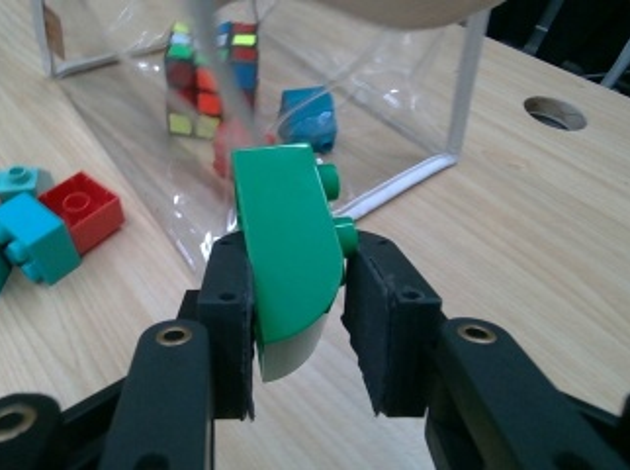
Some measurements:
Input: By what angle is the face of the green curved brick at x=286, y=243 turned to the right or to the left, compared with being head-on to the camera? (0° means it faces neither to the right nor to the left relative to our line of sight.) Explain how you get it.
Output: Normal (right, down, forward): (0.10, -0.42, -0.90)
Result: right by 3 degrees
